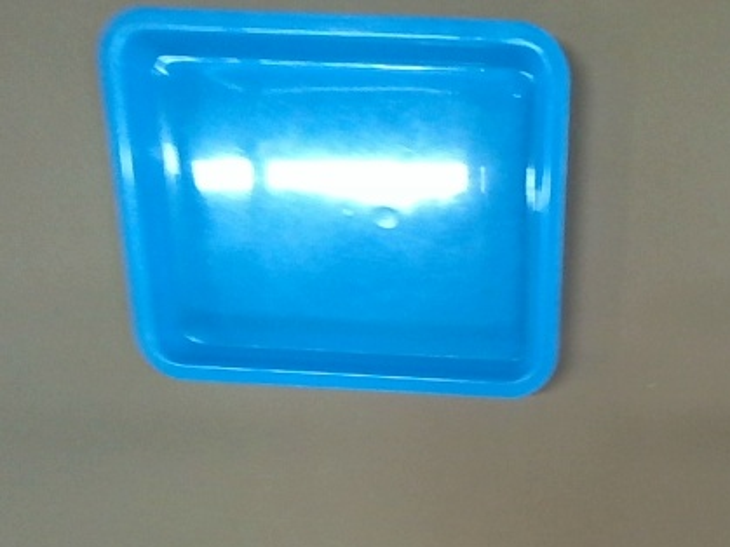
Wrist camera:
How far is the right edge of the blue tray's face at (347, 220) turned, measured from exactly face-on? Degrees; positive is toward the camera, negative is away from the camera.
19

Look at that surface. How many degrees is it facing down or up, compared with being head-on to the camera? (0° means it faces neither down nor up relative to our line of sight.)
0°.

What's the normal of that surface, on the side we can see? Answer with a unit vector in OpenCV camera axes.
[-0.30, 0.08, -0.95]

